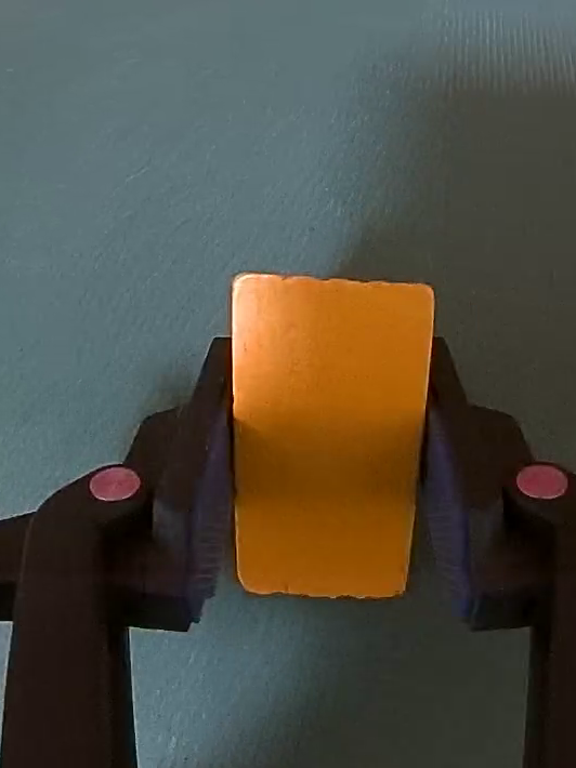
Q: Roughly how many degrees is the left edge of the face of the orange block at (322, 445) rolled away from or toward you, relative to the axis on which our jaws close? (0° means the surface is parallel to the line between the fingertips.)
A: 2° away from me
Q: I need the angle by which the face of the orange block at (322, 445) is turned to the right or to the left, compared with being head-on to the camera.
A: 2° to the left
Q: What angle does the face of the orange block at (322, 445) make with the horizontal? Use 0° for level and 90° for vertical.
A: 44°
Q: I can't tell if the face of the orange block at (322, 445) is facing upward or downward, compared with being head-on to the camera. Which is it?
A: Downward
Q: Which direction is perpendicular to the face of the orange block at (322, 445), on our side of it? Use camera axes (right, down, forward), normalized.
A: [-0.09, 0.38, -0.92]
